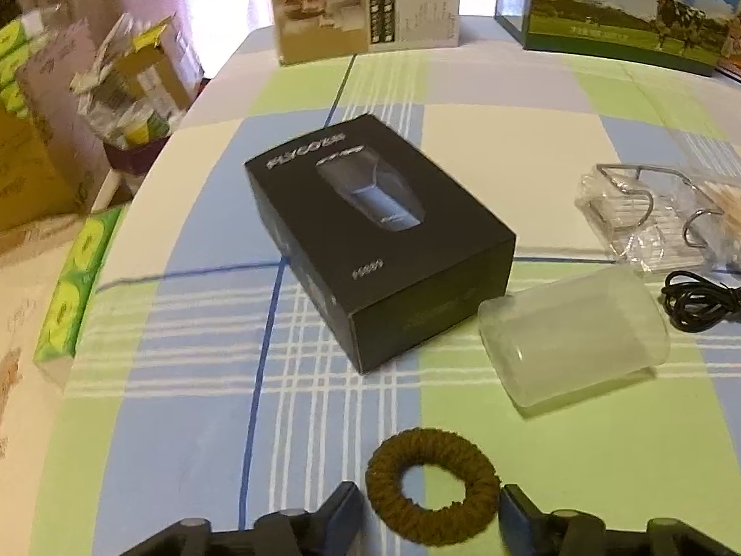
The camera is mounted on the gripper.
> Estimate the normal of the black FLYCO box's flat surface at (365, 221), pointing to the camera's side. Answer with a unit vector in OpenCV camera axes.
[-0.09, -0.64, -0.76]
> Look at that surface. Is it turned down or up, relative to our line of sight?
Up.
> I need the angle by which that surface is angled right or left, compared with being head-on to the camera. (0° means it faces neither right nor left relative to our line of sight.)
8 deg left.
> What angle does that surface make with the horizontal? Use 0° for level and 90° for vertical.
1 deg.
